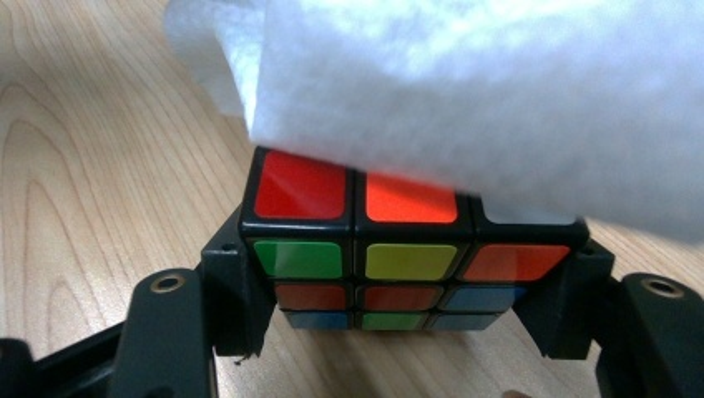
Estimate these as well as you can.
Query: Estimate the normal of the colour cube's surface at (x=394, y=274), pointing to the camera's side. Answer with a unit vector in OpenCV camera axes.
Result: x=-0.01, y=0.78, z=-0.63
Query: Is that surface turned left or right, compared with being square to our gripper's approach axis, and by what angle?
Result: 1° left
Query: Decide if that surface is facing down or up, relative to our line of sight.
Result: Down
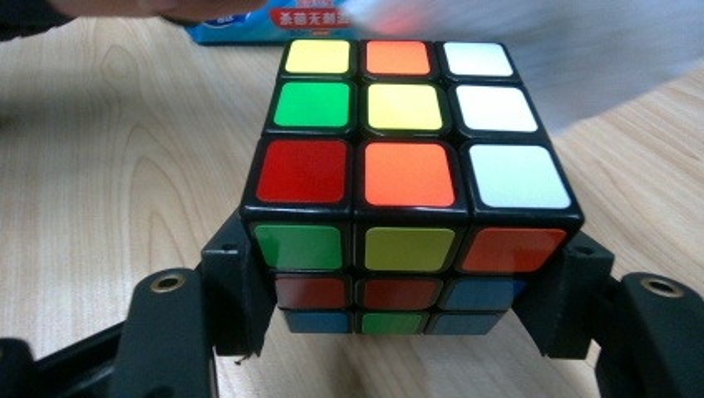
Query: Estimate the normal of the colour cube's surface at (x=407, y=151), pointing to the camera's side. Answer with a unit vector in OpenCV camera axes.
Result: x=-0.01, y=-0.56, z=-0.83
